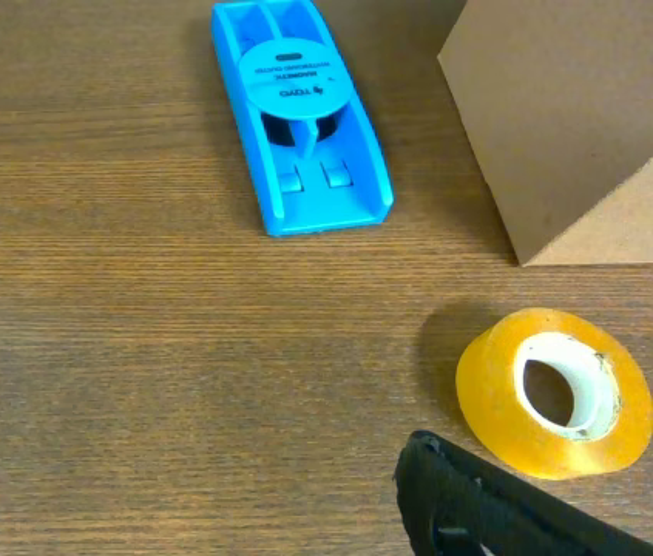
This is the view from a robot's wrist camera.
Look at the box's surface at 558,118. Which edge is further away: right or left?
left
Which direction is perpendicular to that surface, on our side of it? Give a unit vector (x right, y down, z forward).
(-0.95, 0.07, -0.30)
